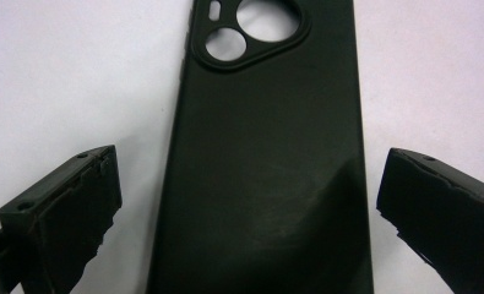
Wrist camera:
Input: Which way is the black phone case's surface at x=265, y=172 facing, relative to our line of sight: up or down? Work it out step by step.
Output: Normal (right, down, forward): [0.10, -0.27, -0.96]
Result: Up.
